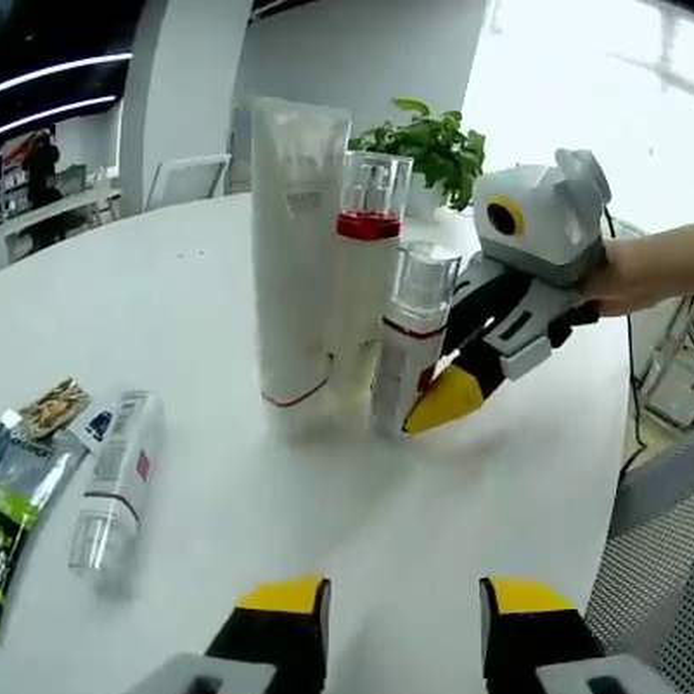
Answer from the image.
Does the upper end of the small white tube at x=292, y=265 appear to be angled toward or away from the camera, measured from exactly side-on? toward
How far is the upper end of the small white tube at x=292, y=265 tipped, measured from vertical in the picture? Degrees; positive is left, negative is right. -2
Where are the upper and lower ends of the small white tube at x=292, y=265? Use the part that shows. x=307, y=98 and x=295, y=437
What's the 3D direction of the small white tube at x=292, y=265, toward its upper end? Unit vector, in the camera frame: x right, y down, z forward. x=0.06, y=-0.87, z=-0.49
